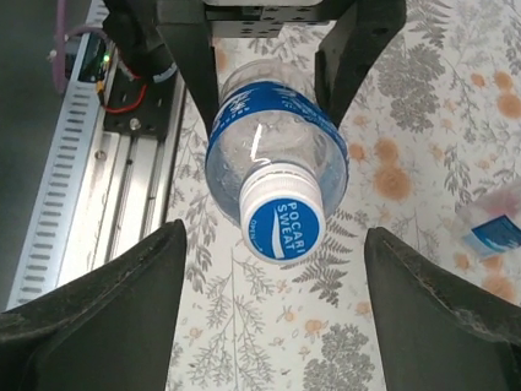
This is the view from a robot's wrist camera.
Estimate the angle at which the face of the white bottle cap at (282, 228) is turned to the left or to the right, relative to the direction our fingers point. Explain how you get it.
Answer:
Normal (right, down, forward): [0.04, 0.44, -0.90]
Fingers: [0.03, -0.79, 0.61]
Result: Right by 5 deg.
